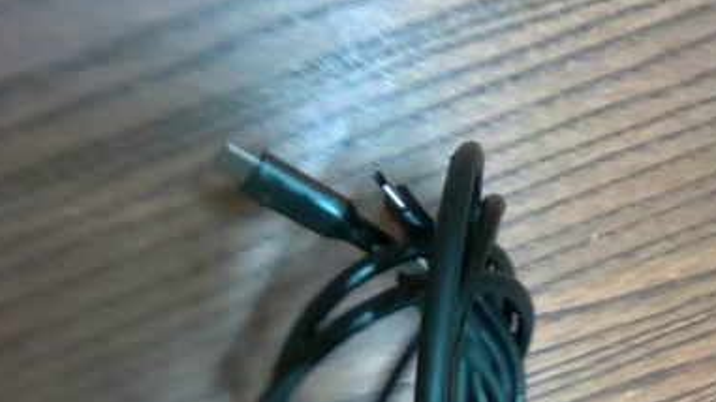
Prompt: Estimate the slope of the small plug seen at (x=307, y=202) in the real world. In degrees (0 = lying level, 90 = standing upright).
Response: 3 deg

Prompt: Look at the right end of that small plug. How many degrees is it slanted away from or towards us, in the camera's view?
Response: Away by 5 deg

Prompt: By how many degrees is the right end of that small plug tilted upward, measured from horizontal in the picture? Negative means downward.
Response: -28

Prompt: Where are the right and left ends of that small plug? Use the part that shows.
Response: (x=390, y=247) and (x=217, y=154)

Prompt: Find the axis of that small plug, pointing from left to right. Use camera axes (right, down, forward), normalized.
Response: x=0.87, y=0.47, z=0.15

